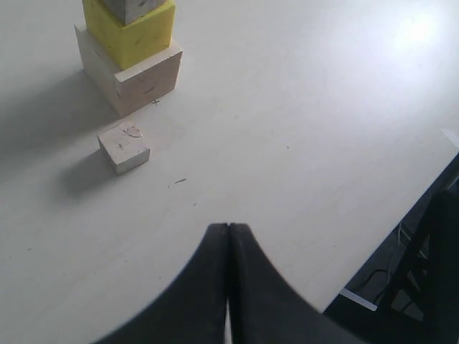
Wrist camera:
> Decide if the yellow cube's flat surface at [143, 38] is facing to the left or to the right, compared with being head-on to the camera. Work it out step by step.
Normal (right, down, forward): x=0.63, y=0.77, z=-0.10
Result: To the right
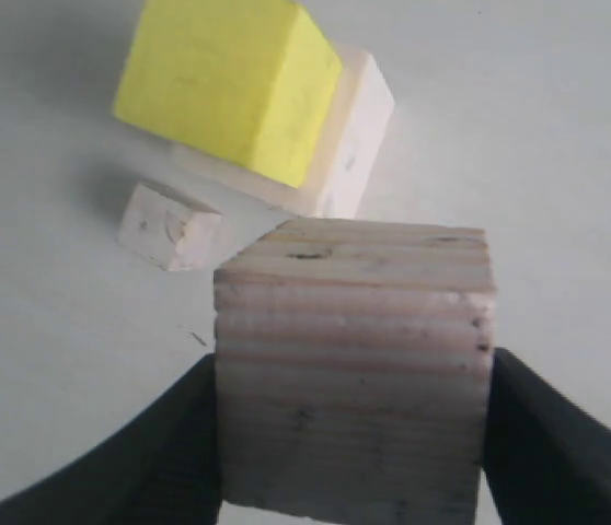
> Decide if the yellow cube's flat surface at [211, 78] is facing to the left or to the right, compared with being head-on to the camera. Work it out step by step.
Normal (right, down, forward): x=-0.30, y=0.06, z=-0.95
Result: To the left
